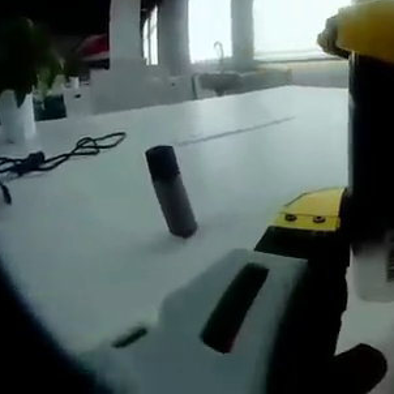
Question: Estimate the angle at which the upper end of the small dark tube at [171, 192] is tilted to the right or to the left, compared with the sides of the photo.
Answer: Left by 16 deg

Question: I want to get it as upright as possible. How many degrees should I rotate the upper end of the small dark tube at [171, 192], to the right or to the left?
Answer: Turn it left by 2 deg

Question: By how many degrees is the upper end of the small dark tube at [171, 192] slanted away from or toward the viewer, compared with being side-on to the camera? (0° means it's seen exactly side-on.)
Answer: Toward by 27 deg

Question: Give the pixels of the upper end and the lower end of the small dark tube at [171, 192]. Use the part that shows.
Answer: [159, 146] and [186, 237]

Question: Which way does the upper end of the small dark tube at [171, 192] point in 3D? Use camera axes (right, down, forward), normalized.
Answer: (-0.19, -0.86, -0.48)

